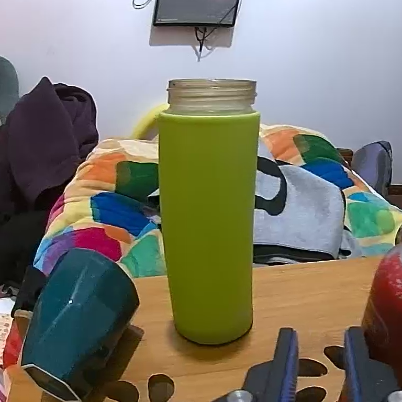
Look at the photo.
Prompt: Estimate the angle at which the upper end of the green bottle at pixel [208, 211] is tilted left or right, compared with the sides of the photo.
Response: 0 degrees

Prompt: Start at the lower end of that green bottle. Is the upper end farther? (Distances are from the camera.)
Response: No

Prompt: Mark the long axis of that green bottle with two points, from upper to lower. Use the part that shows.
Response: [215, 79] and [215, 344]

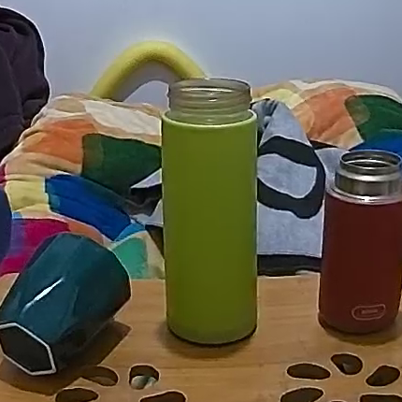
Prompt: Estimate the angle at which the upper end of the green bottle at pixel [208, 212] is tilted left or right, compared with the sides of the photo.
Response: 1 degree left

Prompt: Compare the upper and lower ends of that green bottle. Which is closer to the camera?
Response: The upper end

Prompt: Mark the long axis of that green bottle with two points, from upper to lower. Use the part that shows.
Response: [206, 79] and [211, 344]

